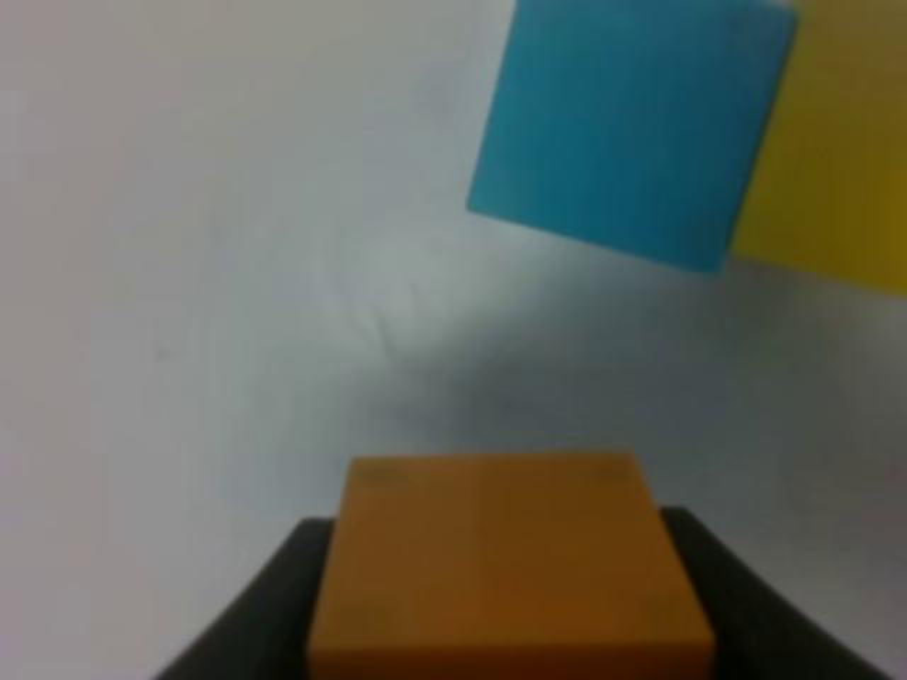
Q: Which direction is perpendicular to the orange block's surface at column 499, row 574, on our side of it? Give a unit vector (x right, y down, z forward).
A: (0.00, -0.92, -0.40)
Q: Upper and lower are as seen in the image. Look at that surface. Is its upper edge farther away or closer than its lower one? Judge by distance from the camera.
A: farther away
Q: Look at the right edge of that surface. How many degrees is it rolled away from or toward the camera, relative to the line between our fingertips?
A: 0 deg
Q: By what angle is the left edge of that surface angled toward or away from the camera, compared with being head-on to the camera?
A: 2 deg toward
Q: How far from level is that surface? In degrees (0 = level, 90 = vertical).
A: 72 deg
